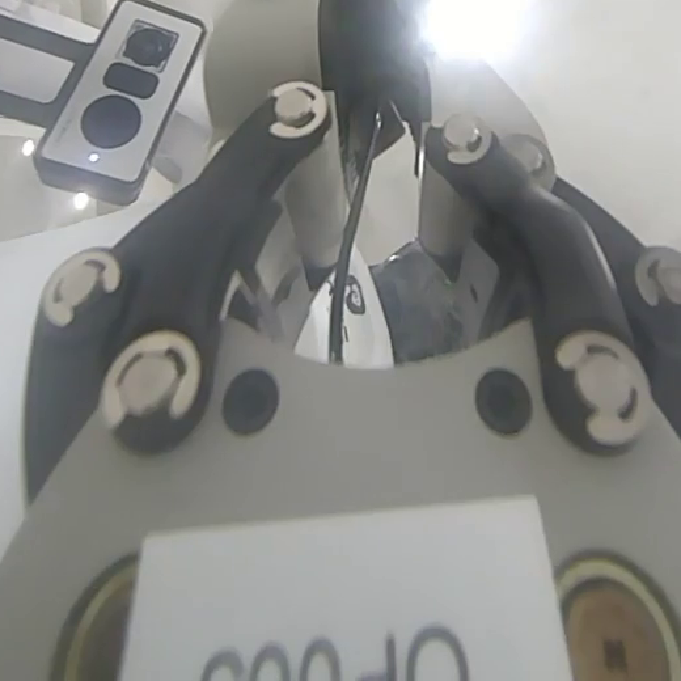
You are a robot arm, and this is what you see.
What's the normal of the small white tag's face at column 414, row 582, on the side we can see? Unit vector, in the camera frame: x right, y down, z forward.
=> x=-0.05, y=-0.28, z=-0.96
